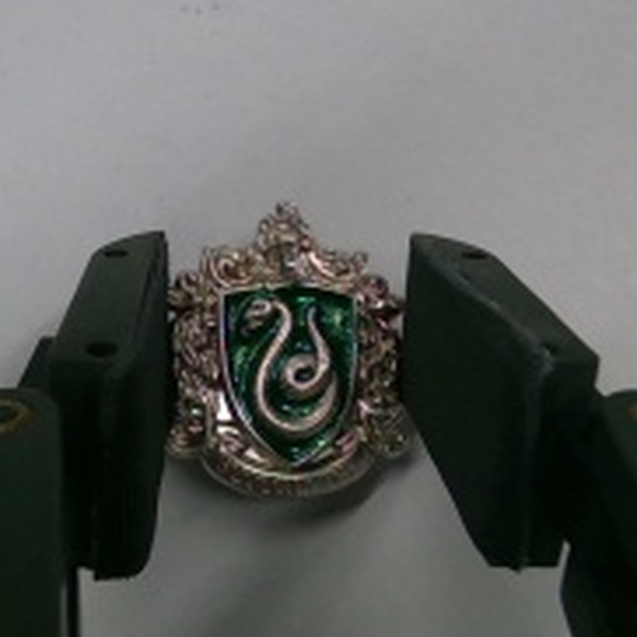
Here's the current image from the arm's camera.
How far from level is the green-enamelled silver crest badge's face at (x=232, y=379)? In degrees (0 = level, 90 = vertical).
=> 8 degrees
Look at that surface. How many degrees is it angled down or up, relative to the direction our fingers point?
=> up by 33 degrees
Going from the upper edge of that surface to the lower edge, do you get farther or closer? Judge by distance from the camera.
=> closer
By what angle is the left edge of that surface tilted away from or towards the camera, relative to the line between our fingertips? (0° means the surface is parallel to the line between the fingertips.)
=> away by 1 degree
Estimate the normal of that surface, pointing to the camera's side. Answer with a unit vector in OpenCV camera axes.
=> x=0.08, y=-0.24, z=-0.97
